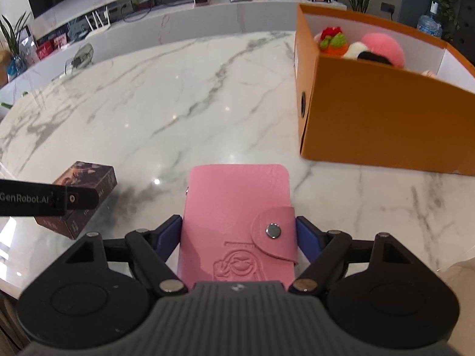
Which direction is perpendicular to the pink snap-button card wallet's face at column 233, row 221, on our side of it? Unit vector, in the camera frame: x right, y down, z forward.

[-0.09, -0.50, -0.86]

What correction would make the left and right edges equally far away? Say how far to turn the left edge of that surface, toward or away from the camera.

Turn it toward the camera by 6°.

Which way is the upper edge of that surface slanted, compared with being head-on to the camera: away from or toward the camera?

Away.

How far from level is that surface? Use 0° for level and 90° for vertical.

5°.

